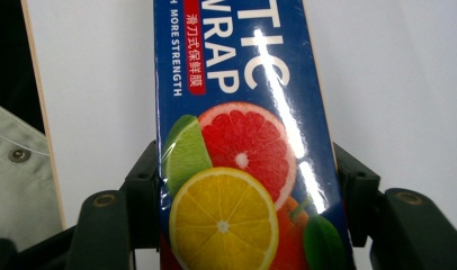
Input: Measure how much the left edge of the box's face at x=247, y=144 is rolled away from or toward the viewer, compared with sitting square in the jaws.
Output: Toward by 1°
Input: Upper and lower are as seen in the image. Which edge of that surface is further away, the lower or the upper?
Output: Upper
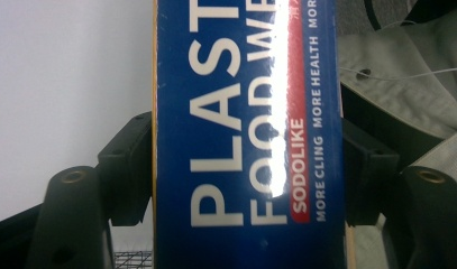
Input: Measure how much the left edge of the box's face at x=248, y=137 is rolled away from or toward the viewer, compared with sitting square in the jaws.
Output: Toward by 2°
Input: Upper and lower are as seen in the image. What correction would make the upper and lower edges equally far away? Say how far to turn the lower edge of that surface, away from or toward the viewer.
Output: Turn it away from the viewer by 5°
